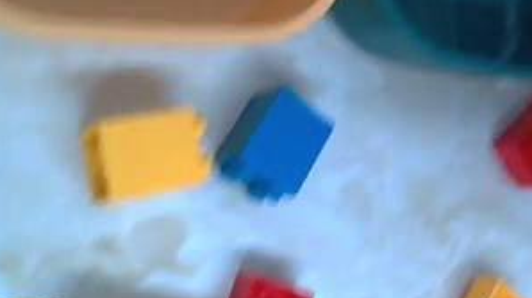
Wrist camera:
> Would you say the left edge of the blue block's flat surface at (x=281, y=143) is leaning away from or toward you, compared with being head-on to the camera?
toward
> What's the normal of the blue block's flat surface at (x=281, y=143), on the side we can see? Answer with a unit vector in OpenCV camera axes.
x=0.41, y=-0.06, z=-0.91
